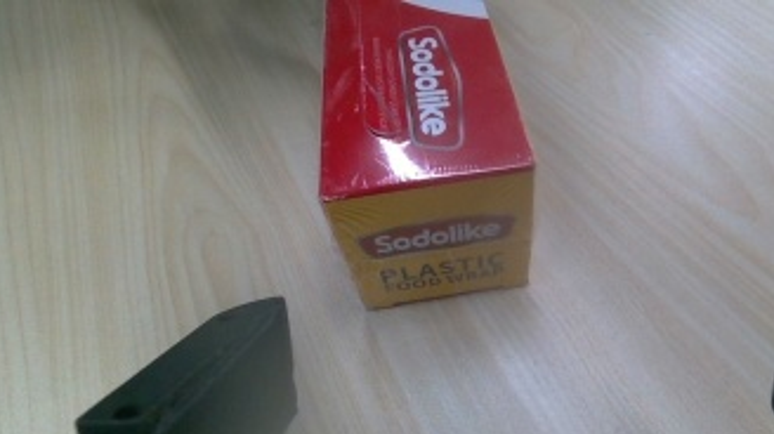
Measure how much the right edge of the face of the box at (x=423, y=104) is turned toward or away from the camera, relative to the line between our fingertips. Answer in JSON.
{"direction": "toward", "degrees": 3}
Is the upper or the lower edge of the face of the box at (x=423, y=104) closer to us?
the lower edge
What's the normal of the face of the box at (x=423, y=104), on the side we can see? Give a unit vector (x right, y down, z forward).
(-0.20, -0.62, -0.76)
